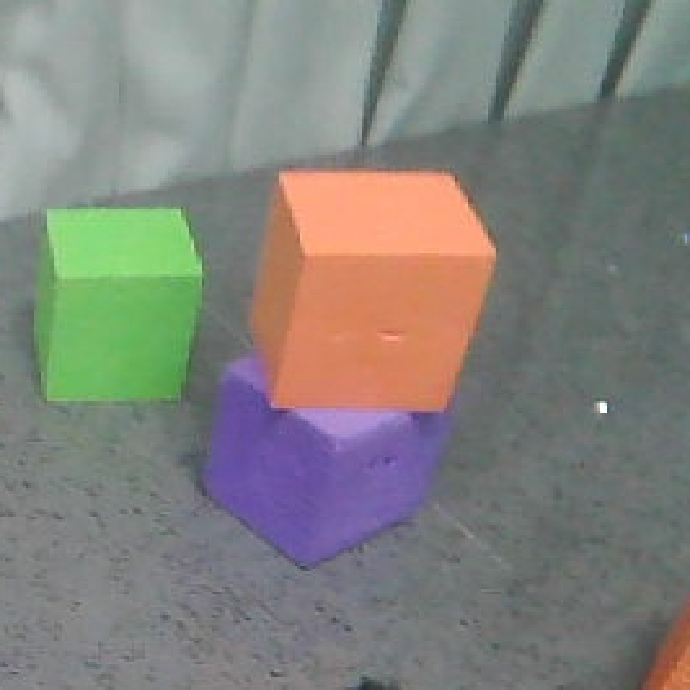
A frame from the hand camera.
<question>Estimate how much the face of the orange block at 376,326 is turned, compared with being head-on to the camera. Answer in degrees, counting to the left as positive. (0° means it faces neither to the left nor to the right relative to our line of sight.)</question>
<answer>-16</answer>
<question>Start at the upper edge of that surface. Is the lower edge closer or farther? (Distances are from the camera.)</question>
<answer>farther</answer>
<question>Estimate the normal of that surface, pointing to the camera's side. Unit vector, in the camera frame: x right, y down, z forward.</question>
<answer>[0.21, 0.56, -0.80]</answer>
